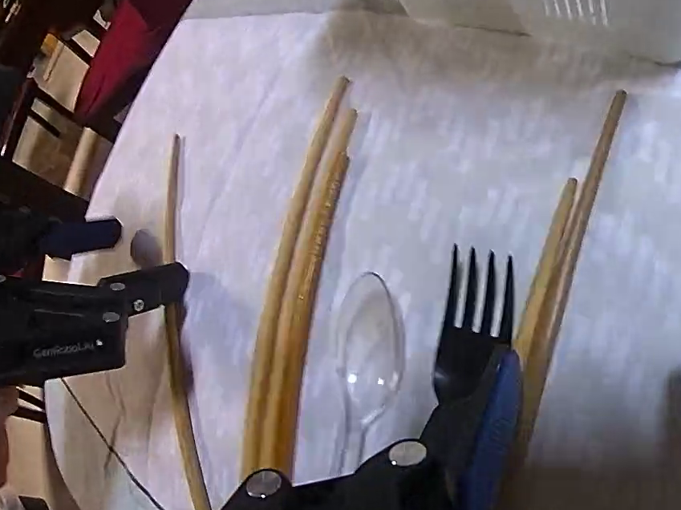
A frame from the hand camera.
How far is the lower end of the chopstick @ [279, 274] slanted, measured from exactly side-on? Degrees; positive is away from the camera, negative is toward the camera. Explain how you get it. Ends: lower [249, 479]; upper [344, 77]
Axis, upper to lower (right, down, forward): (-0.26, 0.96, -0.13)
Result: -4
